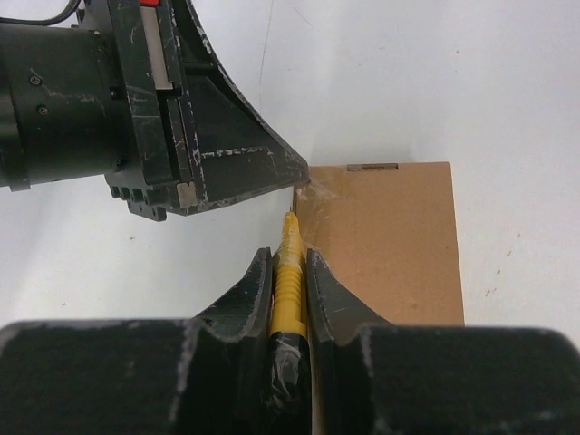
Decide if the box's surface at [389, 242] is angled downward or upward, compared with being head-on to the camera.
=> upward
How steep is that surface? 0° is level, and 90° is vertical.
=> 2 deg
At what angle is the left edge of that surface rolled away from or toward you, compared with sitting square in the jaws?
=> away from me by 8 deg
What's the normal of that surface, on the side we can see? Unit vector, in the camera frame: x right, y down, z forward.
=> (-0.16, -0.22, -0.96)
